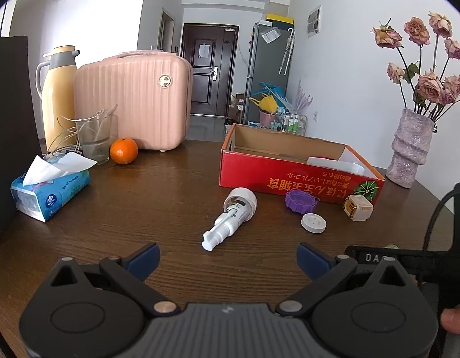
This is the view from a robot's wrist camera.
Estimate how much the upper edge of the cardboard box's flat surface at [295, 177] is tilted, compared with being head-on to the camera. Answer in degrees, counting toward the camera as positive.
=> 29
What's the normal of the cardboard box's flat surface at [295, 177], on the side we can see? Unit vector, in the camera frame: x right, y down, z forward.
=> [-0.11, 0.49, -0.86]
